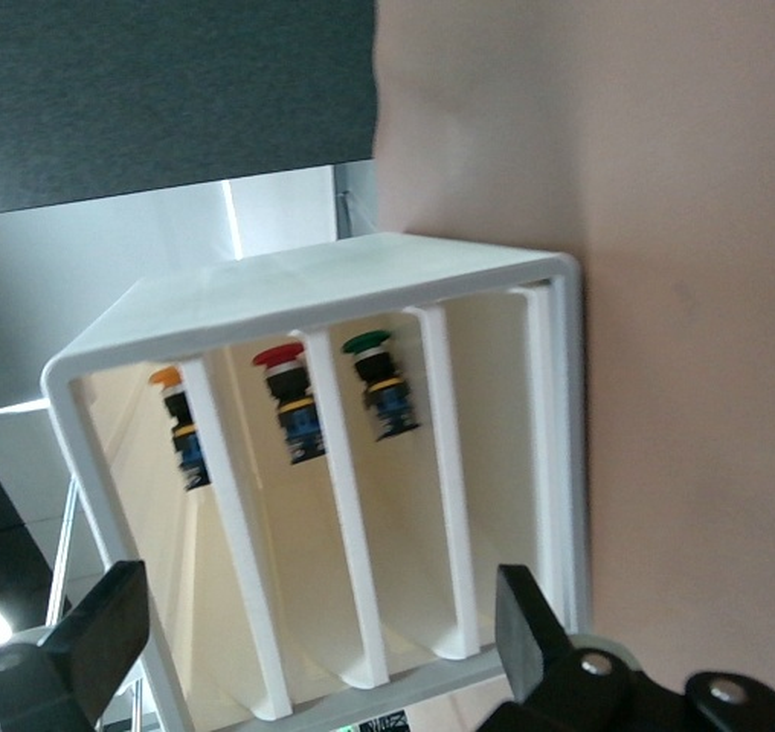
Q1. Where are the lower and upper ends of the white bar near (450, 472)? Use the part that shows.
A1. (471, 657) and (431, 304)

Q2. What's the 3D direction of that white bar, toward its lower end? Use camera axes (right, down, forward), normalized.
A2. [0.14, 0.95, 0.29]

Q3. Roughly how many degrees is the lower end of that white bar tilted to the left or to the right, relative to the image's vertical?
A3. Right by 7 degrees.

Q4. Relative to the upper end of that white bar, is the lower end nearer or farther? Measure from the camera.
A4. Farther.

